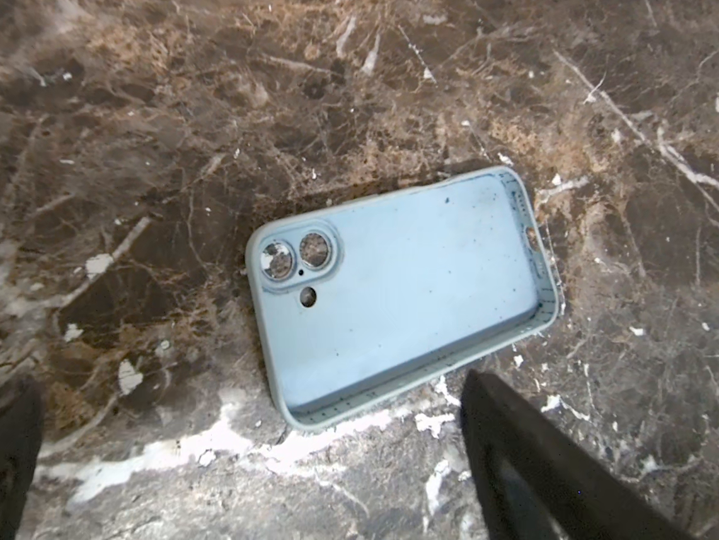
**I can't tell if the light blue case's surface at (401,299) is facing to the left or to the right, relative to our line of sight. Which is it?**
Right

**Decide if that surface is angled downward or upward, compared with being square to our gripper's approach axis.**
Up

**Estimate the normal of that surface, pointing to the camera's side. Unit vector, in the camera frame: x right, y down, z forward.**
[0.52, 0.00, -0.86]

